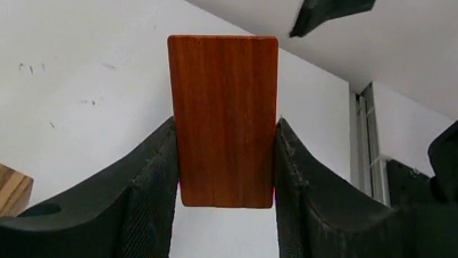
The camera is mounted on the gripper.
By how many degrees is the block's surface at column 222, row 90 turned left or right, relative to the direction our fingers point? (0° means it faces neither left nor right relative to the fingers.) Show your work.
Normal (right, down, forward): x=-0.05, y=0.61, z=-0.79
Fingers: x=0.03, y=-0.84, z=0.54
Result: left by 1°
